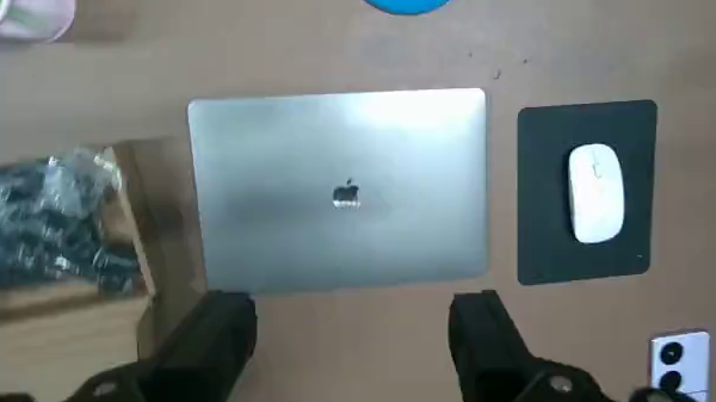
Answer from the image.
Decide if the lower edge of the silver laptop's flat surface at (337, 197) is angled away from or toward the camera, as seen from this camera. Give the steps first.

Normal (right, down, forward): [0.05, 0.27, -0.96]
Result: away

